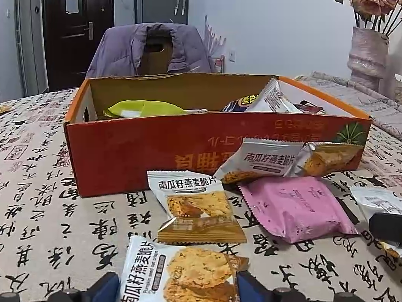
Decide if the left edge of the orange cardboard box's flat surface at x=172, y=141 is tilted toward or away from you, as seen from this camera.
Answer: Toward
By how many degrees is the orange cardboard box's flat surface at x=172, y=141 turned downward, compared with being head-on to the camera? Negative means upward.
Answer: 25
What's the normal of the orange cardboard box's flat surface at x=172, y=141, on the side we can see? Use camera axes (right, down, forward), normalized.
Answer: (0.28, 0.45, -0.85)
